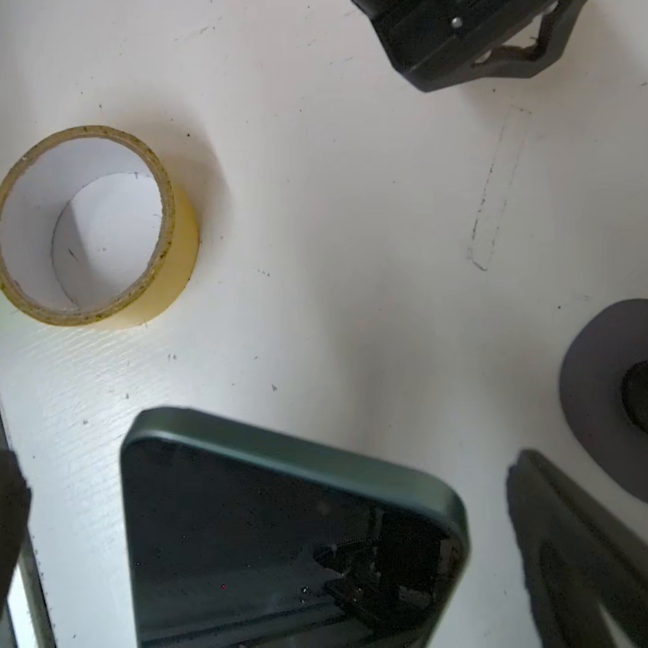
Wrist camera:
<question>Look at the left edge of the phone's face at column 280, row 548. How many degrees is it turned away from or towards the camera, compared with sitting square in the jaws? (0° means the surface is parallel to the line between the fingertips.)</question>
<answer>12° away from the camera</answer>
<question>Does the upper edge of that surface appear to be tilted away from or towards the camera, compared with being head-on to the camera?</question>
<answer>towards the camera</answer>
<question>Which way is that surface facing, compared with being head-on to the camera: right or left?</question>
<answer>left</answer>
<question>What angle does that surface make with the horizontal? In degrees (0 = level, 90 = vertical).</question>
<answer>40°</answer>
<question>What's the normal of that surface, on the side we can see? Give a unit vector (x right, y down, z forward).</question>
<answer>(-0.10, 0.59, -0.80)</answer>
